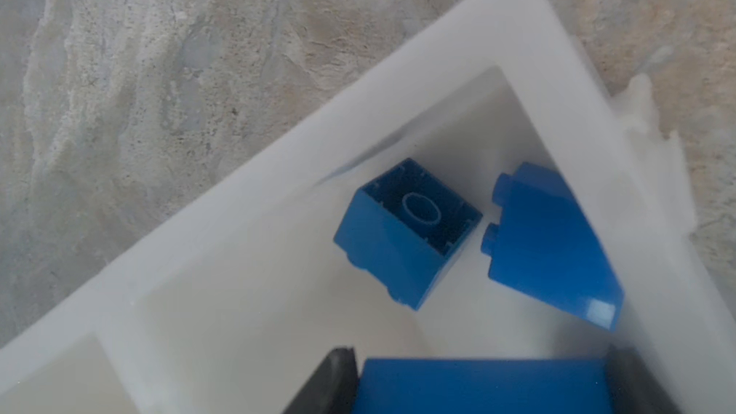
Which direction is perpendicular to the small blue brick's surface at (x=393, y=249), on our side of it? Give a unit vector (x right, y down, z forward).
x=-0.48, y=0.29, z=-0.83
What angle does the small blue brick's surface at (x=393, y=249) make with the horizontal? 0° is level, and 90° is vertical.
6°
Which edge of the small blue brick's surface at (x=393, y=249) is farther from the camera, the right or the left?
the left edge
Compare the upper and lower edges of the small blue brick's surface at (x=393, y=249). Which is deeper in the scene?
the lower edge
